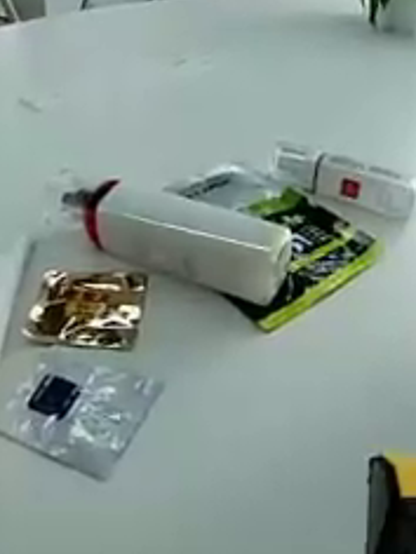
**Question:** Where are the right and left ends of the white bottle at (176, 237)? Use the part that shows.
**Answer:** (286, 275) and (66, 200)

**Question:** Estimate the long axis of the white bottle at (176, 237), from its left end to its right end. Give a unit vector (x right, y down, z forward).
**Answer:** [0.91, 0.33, -0.25]

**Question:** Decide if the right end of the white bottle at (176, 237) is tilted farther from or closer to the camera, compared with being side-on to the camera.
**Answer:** Closer

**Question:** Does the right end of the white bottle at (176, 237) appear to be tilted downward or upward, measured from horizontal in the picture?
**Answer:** Down

